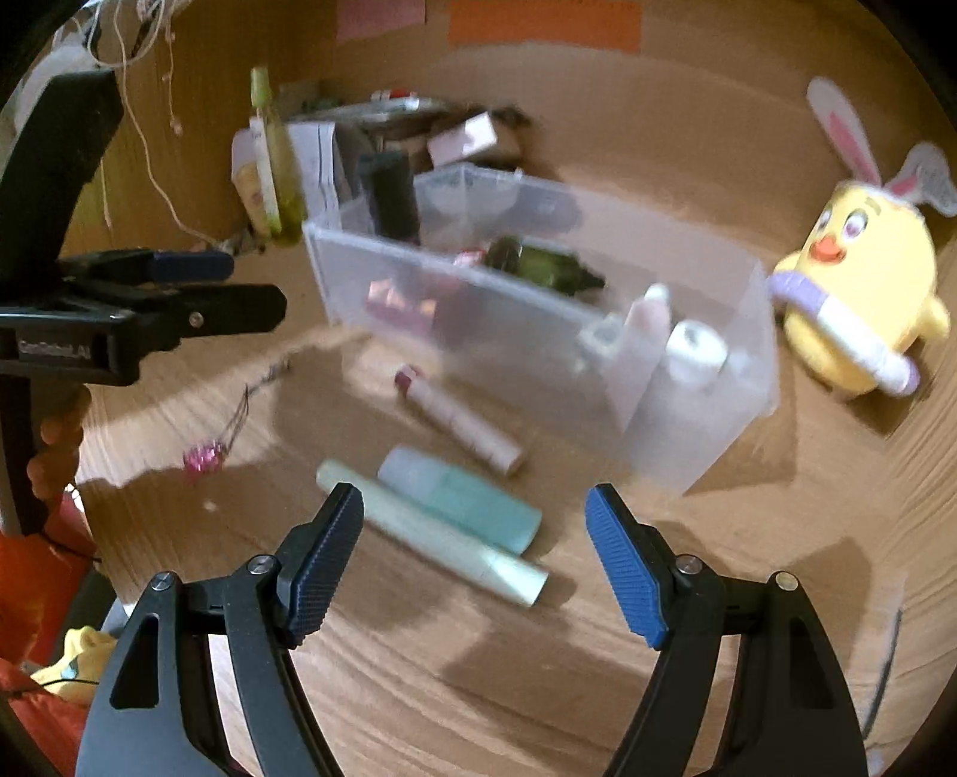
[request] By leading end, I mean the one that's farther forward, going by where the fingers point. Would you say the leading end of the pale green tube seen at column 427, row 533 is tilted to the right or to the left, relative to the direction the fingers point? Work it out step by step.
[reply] Ends: left column 324, row 460; right column 537, row 597
Axis, right to left (right, down, forward): [-0.85, -0.39, 0.36]
Fingers: [-0.02, -0.23, 0.97]
Result: Left
